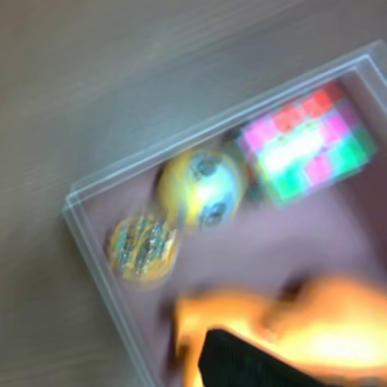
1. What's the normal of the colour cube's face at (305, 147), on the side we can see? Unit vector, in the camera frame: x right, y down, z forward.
[0.20, -0.10, -0.98]
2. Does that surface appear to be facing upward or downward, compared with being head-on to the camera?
Up.
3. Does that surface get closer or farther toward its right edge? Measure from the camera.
Farther.
